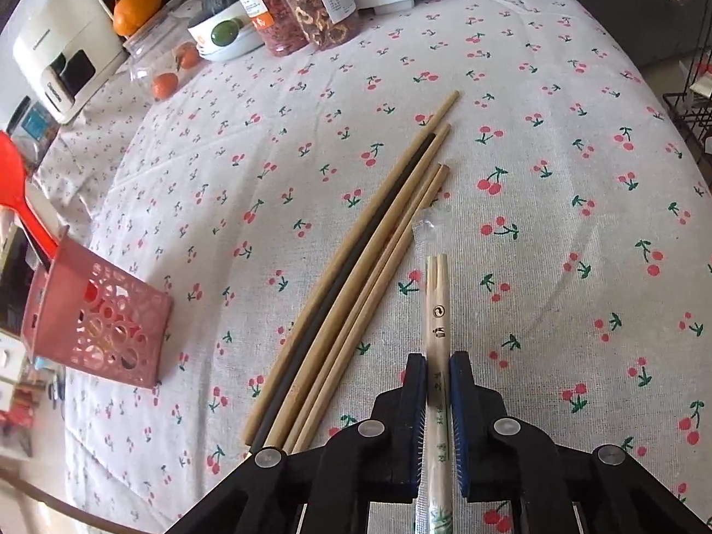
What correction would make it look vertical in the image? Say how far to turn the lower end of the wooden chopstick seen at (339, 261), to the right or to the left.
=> Turn it to the right by 31 deg.
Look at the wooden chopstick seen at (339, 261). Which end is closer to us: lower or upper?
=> The lower end.
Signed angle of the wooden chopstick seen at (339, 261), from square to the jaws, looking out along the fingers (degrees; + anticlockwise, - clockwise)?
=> -30
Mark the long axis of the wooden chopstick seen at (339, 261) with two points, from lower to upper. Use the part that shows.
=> (244, 443) and (456, 90)
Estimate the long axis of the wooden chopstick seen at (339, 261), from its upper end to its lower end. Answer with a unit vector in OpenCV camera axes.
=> (-0.50, 0.84, -0.19)
